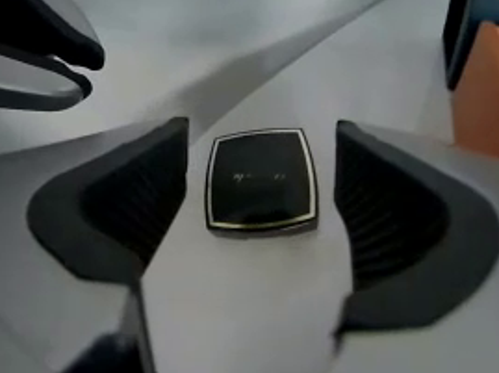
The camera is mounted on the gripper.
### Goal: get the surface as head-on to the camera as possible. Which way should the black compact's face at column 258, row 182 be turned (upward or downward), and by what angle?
turn it 23 degrees down

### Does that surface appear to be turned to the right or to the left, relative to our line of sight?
left

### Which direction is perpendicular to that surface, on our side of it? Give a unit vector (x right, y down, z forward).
(-0.17, -0.38, -0.91)

